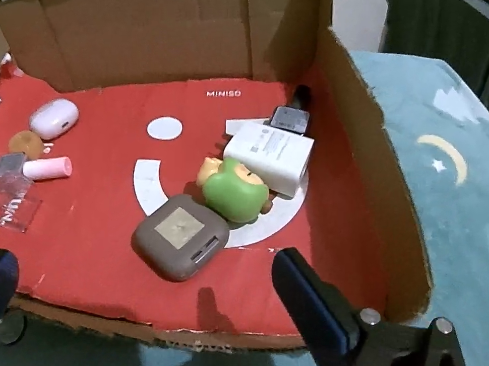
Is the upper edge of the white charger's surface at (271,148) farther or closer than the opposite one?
Farther.

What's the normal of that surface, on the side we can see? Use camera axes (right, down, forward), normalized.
(0.03, -0.65, -0.76)

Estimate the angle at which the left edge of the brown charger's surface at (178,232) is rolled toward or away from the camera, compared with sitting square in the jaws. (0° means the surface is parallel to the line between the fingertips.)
14° away.

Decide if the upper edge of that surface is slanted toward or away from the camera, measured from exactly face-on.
Away.

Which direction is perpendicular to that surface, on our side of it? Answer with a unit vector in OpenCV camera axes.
(0.01, -0.62, -0.79)

